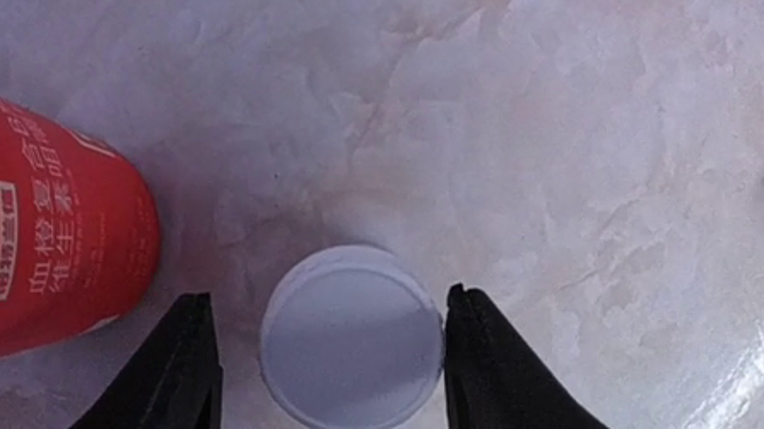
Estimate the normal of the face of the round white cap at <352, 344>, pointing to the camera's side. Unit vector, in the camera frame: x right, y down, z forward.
(0.08, 0.04, -1.00)

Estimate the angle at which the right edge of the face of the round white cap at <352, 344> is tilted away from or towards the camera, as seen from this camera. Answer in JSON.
{"direction": "away", "degrees": 2}

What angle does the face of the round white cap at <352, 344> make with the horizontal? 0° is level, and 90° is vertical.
5°

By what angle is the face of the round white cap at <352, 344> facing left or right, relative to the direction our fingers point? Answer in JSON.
{"direction": "left", "degrees": 1}

